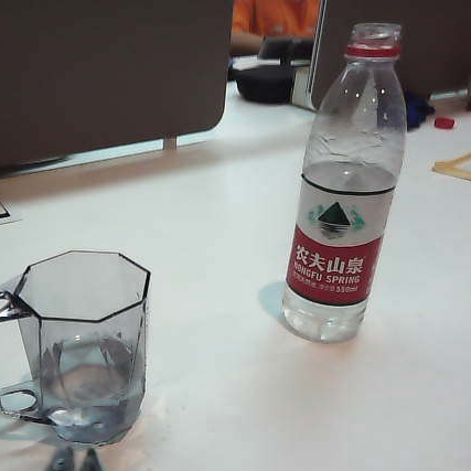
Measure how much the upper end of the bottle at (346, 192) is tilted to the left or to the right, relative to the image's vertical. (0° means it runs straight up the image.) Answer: 10 degrees to the right
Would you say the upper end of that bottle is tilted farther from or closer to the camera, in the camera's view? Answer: Closer to the camera
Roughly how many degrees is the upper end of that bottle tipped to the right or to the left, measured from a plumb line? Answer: 2 degrees to the left
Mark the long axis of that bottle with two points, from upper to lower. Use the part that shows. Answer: (375, 23) and (320, 341)
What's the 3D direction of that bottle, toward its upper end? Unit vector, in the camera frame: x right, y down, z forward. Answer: (0.07, -0.94, -0.34)
